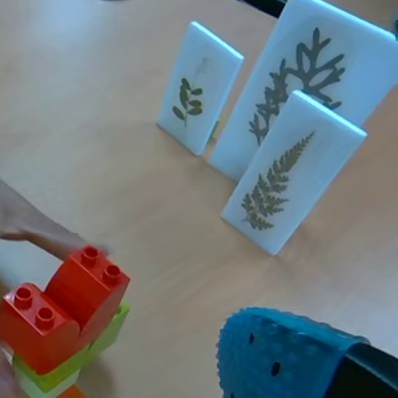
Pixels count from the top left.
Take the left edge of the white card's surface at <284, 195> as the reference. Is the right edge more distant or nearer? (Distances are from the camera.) nearer
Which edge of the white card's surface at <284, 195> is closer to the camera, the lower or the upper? the upper edge
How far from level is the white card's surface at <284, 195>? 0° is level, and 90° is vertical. 80°
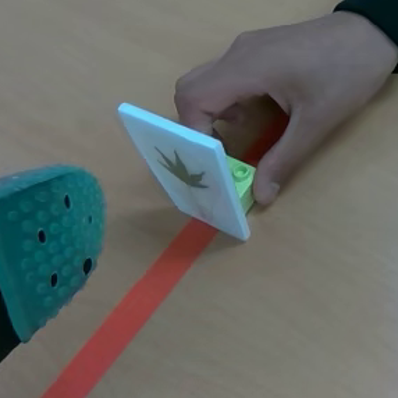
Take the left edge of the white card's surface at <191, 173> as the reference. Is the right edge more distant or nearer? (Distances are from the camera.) nearer
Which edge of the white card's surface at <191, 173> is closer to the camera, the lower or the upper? the upper edge
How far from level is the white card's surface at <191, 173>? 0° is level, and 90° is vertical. 86°
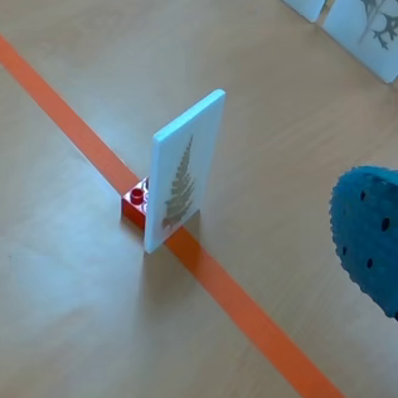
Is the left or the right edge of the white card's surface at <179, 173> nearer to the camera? the left edge
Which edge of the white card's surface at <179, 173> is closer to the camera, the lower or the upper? the upper edge
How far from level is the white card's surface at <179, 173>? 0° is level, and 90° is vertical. 82°
